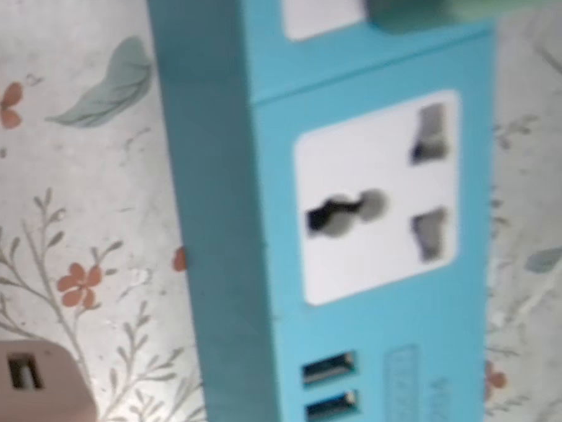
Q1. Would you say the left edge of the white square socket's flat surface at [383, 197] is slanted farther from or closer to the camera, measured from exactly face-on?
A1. closer to the camera

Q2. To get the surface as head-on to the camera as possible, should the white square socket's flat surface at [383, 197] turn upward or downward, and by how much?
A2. turn it upward by 8 degrees

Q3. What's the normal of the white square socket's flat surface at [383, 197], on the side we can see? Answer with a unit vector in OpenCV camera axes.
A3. x=0.64, y=0.10, z=-0.76

